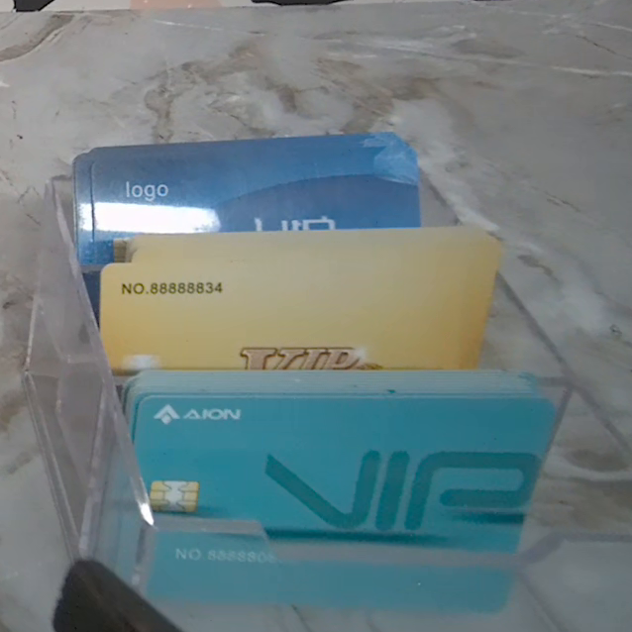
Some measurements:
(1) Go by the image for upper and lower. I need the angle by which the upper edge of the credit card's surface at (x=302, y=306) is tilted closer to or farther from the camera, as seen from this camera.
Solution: 0°
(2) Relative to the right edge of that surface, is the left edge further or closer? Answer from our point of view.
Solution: closer
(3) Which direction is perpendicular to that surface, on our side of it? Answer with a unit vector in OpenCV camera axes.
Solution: x=0.54, y=0.00, z=-0.84
